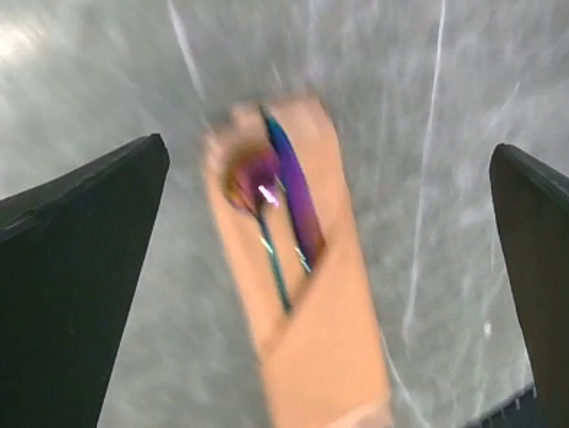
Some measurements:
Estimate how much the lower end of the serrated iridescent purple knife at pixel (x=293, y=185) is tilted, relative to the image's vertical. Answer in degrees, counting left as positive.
-17
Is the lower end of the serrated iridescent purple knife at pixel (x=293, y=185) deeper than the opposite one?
yep
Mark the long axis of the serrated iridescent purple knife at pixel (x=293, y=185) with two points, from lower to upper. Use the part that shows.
(x=319, y=268) and (x=269, y=105)
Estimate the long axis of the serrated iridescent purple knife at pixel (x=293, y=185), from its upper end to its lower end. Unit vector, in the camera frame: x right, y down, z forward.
[0.29, 0.88, 0.37]
